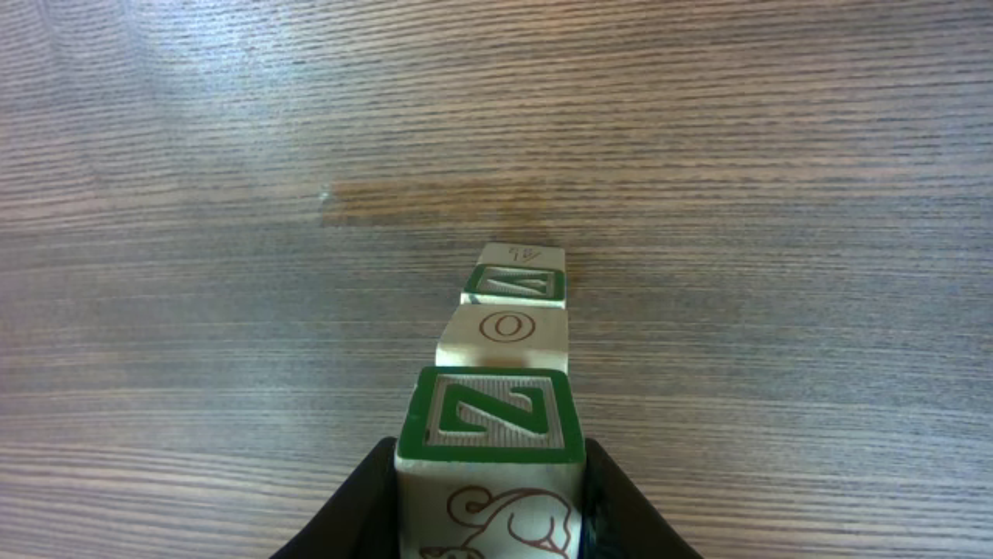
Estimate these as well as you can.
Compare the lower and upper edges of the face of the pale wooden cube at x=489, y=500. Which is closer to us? upper
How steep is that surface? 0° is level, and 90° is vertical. 7 deg
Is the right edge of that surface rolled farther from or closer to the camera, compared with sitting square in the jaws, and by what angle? closer by 2 deg
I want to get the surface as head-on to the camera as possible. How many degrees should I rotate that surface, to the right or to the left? turn it right by 4 deg
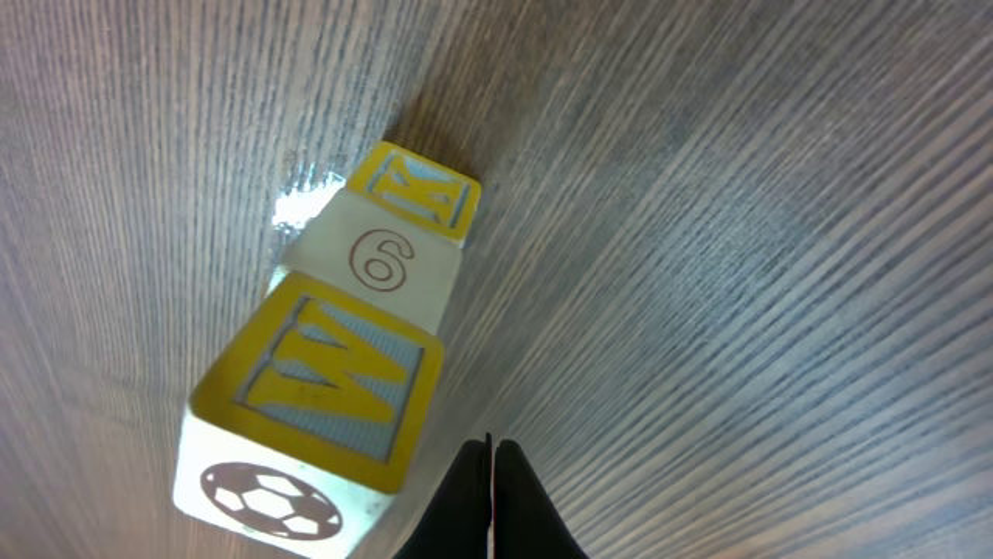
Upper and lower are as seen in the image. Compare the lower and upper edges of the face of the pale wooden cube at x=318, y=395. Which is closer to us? lower
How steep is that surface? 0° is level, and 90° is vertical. 78 deg
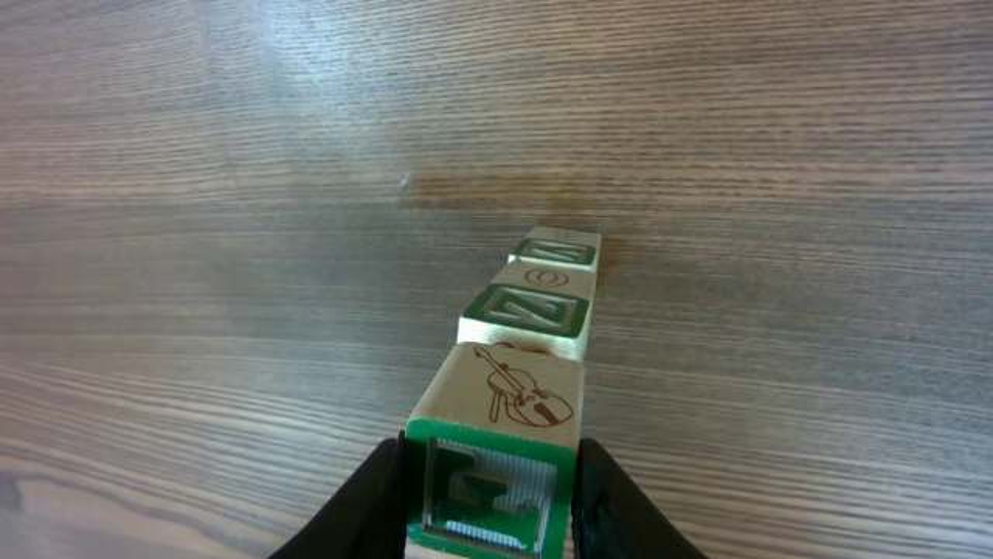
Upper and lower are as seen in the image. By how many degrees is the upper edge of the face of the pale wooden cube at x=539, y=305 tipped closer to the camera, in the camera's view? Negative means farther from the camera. -68
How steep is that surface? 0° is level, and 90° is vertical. 89 deg
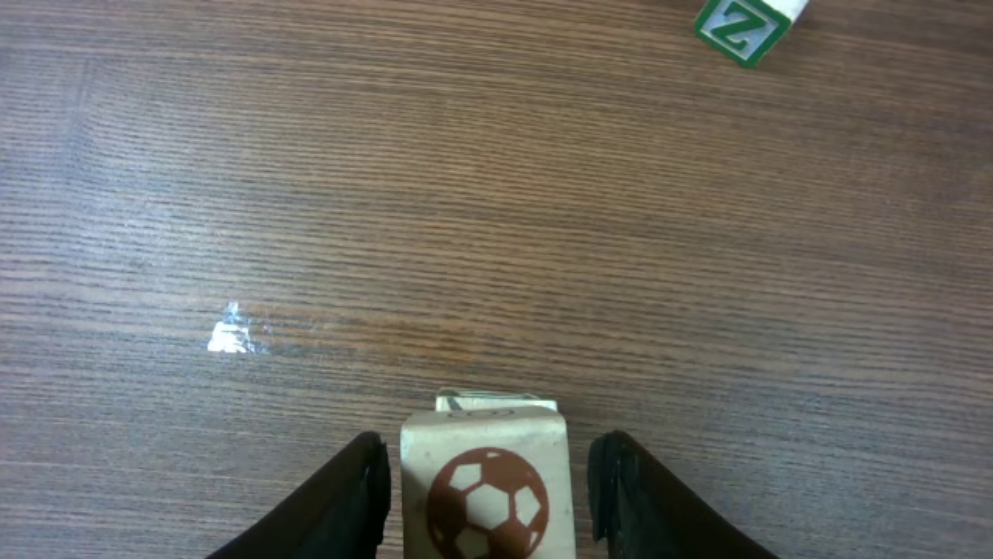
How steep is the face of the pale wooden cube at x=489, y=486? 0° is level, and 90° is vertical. 1 deg
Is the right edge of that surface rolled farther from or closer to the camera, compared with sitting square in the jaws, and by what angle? farther by 4 deg
